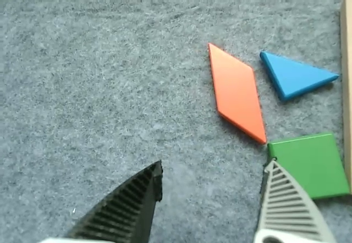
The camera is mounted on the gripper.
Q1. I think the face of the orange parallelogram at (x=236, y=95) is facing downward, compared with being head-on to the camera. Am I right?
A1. no

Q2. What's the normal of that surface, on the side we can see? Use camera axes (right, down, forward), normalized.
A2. x=-0.17, y=-0.24, z=-0.95

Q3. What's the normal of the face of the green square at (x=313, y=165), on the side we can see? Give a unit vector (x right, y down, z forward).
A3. x=-0.18, y=-0.25, z=-0.95

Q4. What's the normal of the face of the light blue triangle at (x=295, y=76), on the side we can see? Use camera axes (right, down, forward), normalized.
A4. x=-0.18, y=-0.23, z=-0.96

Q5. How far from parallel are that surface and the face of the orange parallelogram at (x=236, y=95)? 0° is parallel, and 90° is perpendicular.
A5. 1°

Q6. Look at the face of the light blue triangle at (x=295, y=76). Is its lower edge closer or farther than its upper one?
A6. closer

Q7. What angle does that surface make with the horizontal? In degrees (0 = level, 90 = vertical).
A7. 1°

